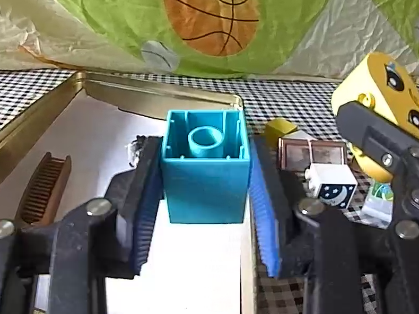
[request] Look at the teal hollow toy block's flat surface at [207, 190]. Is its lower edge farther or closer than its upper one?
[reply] farther
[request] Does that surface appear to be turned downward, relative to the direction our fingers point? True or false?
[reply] true
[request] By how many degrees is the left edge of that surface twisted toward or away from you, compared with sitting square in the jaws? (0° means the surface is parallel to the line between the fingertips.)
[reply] 0°
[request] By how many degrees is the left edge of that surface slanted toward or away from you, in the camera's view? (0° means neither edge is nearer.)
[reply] 1° toward me
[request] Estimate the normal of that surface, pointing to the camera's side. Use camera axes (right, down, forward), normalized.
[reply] x=0.01, y=0.69, z=-0.73
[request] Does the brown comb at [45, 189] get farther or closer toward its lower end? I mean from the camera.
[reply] closer
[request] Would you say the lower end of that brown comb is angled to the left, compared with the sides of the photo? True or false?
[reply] true
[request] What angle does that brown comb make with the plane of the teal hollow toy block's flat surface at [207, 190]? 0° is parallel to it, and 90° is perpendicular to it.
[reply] 76°
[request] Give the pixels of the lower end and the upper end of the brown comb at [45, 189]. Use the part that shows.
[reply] [31, 226] and [60, 152]
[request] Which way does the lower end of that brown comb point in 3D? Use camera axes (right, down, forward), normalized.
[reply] x=0.17, y=0.54, z=-0.82
